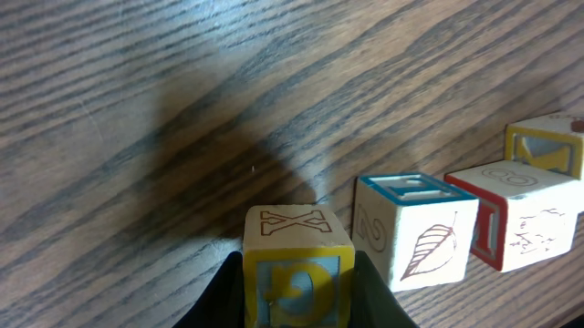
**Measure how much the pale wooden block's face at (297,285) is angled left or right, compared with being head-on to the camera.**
right by 6°

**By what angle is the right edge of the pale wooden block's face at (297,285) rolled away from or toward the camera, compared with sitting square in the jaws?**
away by 5°

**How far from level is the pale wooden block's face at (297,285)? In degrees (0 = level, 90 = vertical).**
13°

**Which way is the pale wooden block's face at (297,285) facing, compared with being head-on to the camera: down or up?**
down

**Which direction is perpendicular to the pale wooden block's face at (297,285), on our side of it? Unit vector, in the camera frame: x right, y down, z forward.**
[0.08, 0.10, -0.99]

